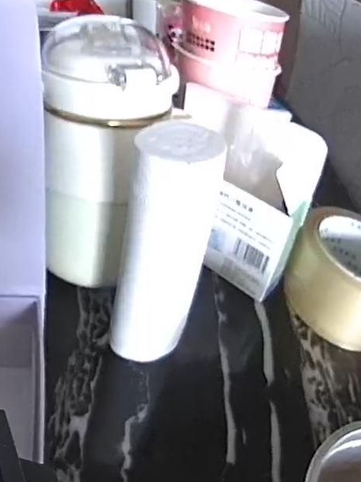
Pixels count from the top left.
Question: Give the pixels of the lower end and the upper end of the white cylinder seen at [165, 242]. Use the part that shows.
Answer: [140, 362] and [181, 120]

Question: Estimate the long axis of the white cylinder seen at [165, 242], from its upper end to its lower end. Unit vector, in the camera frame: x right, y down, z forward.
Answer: x=-0.17, y=0.80, z=0.57

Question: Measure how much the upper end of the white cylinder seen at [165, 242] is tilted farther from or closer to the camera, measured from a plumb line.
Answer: 0 degrees

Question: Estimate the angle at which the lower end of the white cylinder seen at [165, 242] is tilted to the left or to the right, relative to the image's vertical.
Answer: 10 degrees left

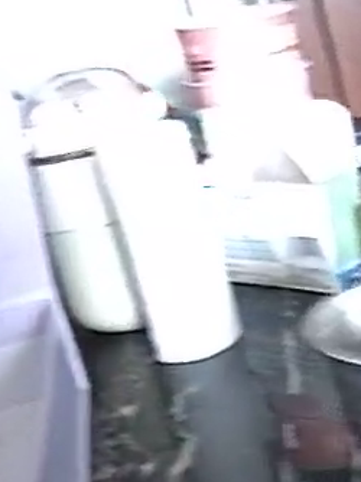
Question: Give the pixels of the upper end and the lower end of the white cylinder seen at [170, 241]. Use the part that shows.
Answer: [134, 125] and [203, 359]

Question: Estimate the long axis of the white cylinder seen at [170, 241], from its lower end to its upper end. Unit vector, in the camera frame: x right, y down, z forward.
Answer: x=-0.25, y=-0.93, z=-0.26

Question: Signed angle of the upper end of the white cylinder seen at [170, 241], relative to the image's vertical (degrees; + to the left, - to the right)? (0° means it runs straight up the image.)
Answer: 16

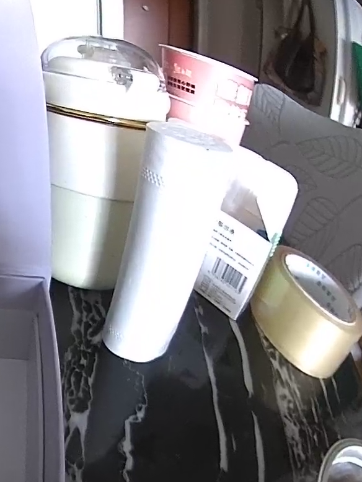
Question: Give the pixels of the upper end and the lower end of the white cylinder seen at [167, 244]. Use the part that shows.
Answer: [196, 127] and [125, 358]

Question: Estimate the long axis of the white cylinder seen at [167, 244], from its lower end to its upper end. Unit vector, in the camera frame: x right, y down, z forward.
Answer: x=0.33, y=-0.85, z=-0.41

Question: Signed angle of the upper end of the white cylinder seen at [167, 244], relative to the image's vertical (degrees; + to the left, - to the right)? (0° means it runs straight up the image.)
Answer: -17

